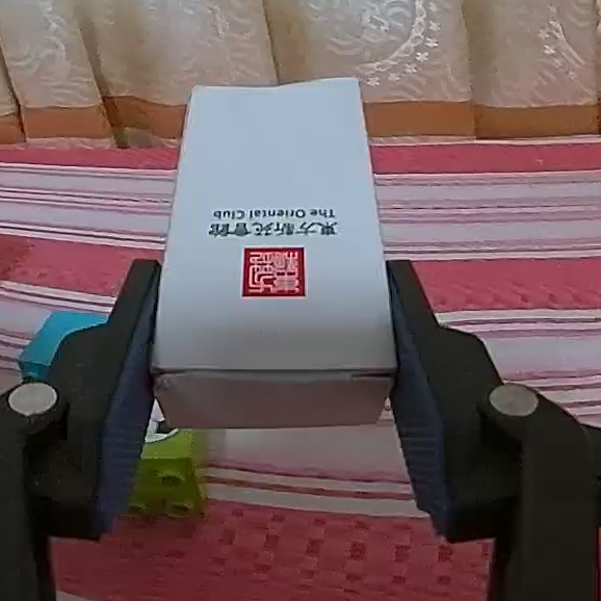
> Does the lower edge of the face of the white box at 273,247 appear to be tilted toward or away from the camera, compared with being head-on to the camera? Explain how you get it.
Normal (right, down, forward): (0.00, -0.53, -0.84)
Result: toward
